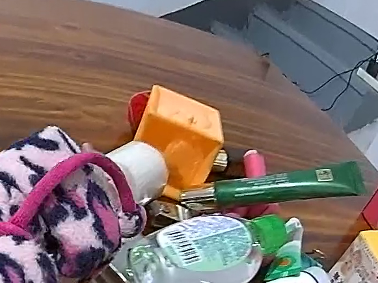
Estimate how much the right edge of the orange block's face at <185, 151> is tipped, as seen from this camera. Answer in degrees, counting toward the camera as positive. -1
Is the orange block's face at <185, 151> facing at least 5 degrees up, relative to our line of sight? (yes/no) No
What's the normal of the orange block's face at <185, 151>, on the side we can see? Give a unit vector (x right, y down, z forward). x=0.03, y=0.31, z=-0.95
